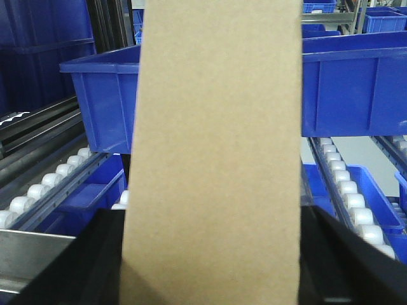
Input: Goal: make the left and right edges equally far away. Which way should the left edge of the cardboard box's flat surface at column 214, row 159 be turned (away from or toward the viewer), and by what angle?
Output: Turn it toward the viewer by 3 degrees.
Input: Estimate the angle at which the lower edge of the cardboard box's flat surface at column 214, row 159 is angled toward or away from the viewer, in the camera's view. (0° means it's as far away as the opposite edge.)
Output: Toward by 1 degree.
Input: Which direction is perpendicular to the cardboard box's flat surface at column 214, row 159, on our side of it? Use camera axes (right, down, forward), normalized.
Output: [-0.08, -0.04, -1.00]
